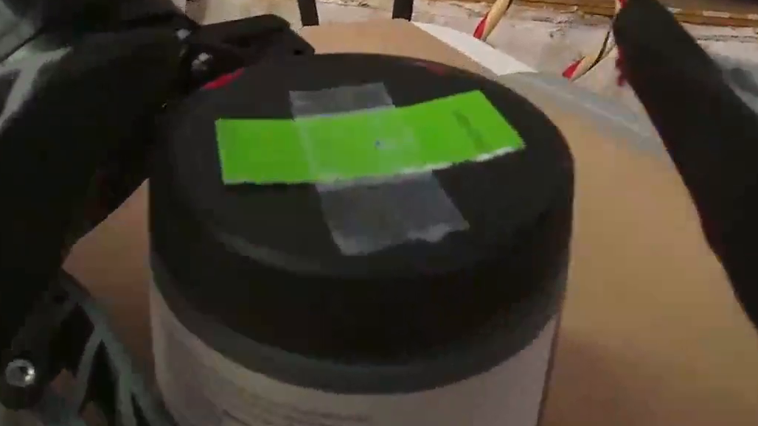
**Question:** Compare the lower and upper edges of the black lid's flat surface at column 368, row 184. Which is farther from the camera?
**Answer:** upper

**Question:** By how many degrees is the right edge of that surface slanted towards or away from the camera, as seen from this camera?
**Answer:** 5° away

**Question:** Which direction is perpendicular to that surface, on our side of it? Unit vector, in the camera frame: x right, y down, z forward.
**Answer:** (0.05, -0.81, -0.59)

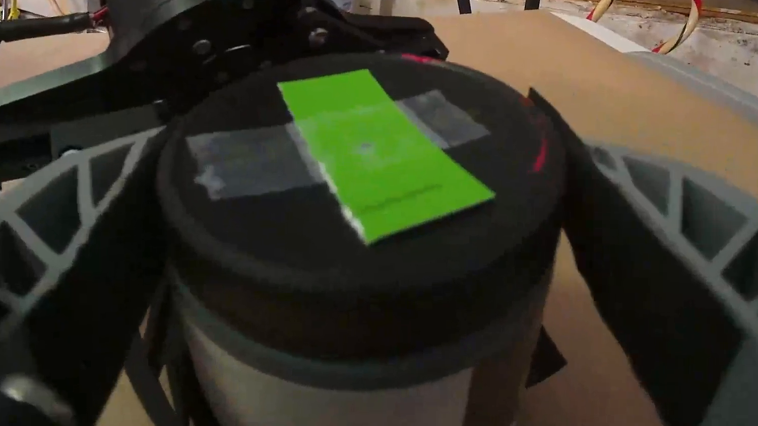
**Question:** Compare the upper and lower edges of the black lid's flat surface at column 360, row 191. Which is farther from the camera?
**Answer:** upper

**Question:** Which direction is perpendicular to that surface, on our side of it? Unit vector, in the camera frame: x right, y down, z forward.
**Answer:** (0.01, -0.67, -0.75)

